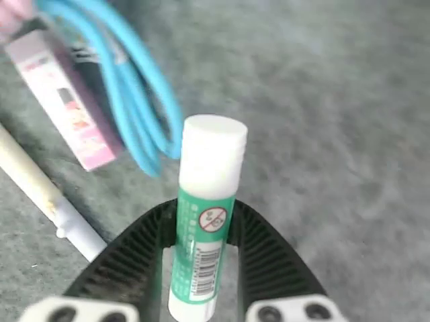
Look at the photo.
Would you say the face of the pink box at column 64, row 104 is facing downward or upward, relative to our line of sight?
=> downward
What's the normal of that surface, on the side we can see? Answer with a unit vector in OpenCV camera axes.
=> x=0.05, y=0.34, z=-0.94
